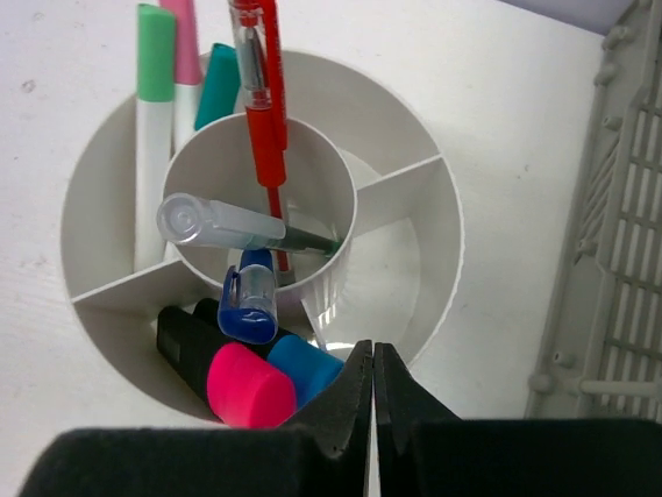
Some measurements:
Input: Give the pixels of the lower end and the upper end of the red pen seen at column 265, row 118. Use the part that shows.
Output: column 275, row 221 and column 254, row 0
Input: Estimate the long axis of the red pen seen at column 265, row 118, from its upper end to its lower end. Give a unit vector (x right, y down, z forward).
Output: [0.00, 0.79, 0.61]
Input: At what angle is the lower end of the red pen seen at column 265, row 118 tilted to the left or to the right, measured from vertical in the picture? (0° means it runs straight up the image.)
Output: 5 degrees to the right
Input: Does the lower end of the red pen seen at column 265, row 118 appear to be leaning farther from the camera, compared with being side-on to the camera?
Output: yes
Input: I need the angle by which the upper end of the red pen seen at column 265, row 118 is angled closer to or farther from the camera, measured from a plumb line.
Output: 37 degrees farther from the camera
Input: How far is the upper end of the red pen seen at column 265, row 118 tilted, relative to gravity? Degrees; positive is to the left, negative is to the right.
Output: -9
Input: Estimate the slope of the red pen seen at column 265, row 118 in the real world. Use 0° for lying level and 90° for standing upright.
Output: 53 degrees
